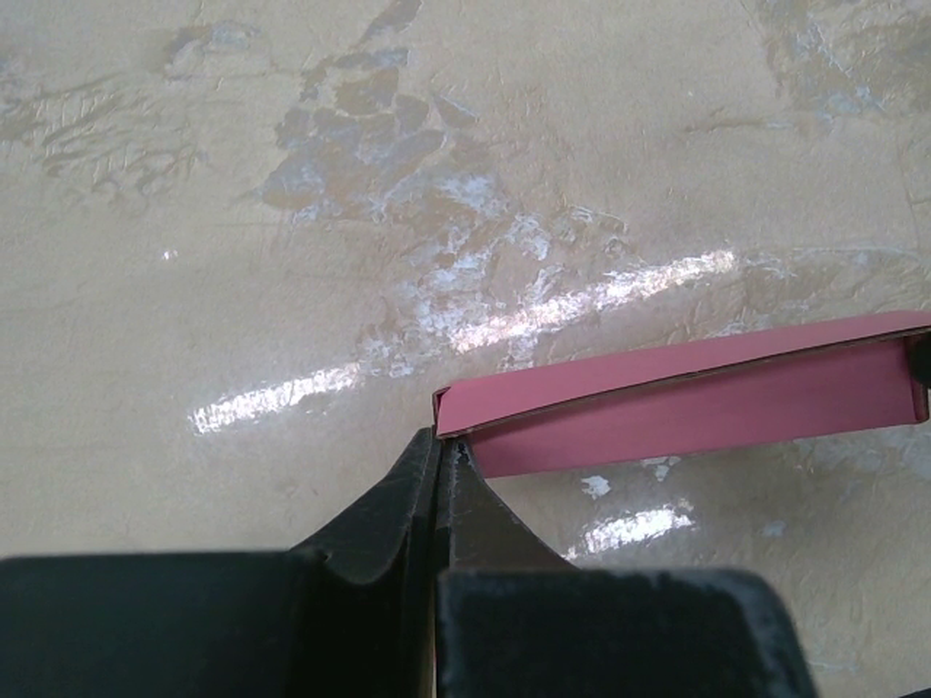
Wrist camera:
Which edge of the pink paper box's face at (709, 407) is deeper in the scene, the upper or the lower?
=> Lower
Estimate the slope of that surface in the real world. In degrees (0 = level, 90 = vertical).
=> 17 degrees
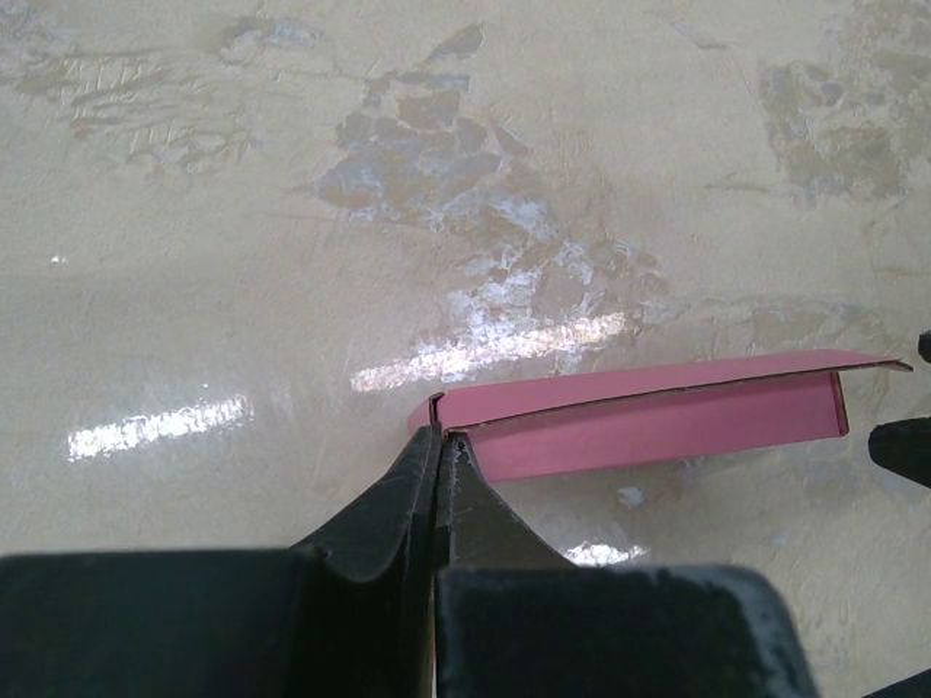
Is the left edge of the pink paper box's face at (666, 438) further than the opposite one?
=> No
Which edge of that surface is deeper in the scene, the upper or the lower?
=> Lower
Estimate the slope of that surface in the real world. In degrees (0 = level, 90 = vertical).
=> 21 degrees
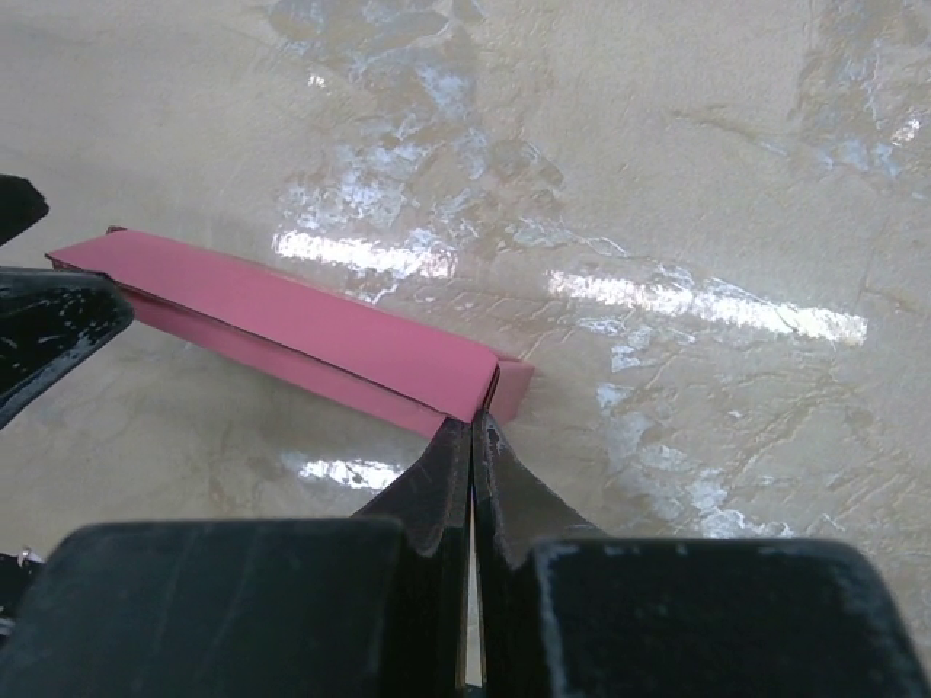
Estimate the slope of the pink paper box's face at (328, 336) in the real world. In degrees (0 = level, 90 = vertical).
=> 41 degrees
